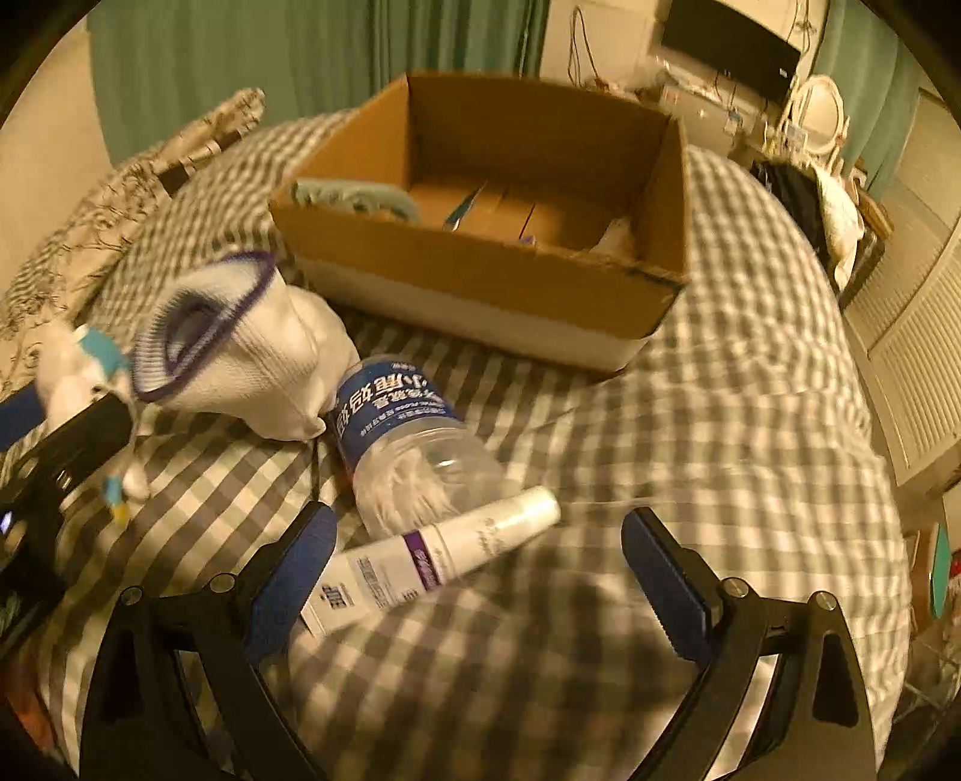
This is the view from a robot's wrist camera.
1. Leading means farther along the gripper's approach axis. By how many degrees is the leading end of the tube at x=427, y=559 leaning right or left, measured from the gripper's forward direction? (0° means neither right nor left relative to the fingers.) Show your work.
Ends: right x=556, y=499; left x=295, y=606
Axis, left to right (right, down, forward): x=0.89, y=-0.31, z=0.33
Fingers: x=0.00, y=-0.22, z=0.97
Result: 66 degrees right
